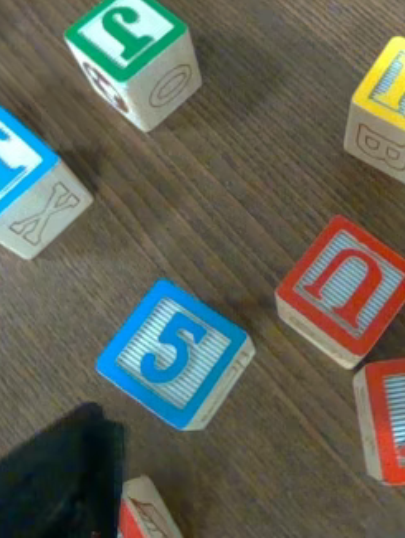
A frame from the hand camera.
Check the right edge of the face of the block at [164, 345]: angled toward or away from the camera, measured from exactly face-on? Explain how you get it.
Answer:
Normal (right, down, forward): (-0.19, -0.23, -0.96)
Result: Toward the camera.
